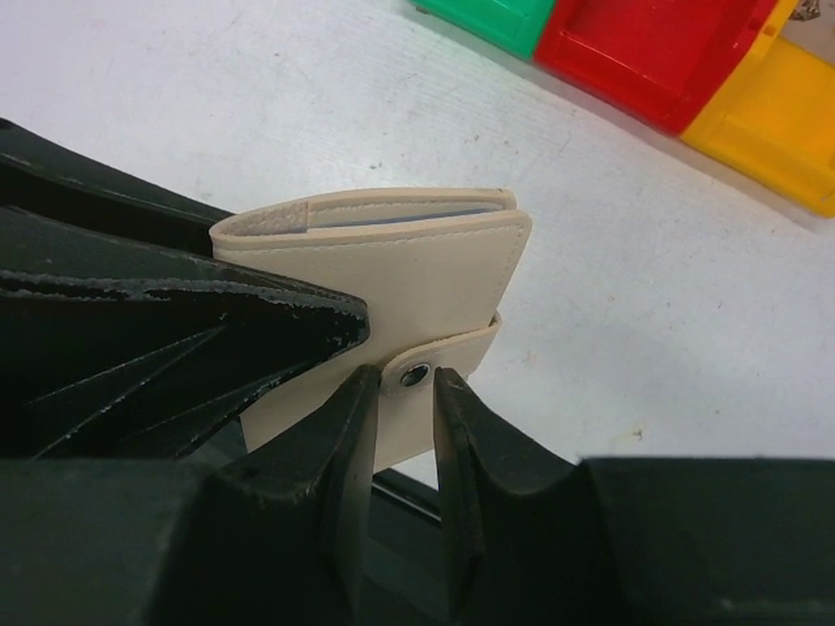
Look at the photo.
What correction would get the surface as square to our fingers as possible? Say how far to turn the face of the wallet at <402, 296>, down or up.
Turn it 5° down

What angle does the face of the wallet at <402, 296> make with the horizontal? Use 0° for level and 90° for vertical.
52°

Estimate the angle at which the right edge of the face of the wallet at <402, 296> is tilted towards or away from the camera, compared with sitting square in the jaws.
22° away from the camera

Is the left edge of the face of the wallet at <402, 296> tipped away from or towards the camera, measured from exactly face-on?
Towards the camera

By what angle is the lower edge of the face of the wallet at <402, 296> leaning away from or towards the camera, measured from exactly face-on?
43° away from the camera

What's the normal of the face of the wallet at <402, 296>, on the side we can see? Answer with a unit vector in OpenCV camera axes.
(0.38, 0.65, -0.66)

